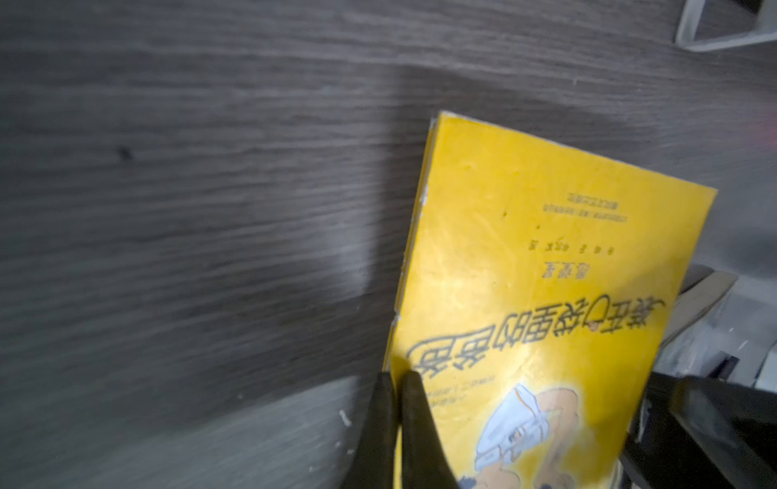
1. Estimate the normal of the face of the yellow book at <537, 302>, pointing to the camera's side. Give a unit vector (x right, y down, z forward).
x=0.31, y=0.29, z=-0.91
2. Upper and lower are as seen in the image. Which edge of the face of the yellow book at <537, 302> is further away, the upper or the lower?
the lower edge
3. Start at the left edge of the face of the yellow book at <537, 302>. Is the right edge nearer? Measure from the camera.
nope
